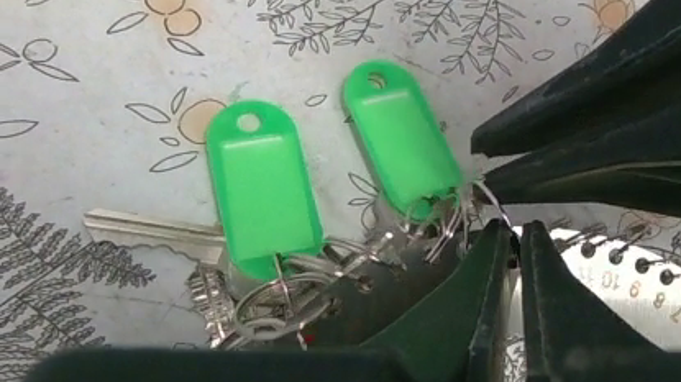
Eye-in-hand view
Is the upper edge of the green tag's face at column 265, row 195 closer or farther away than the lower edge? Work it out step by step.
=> Normal (right, down, forward): (0.06, -0.33, -0.94)
Result: farther away
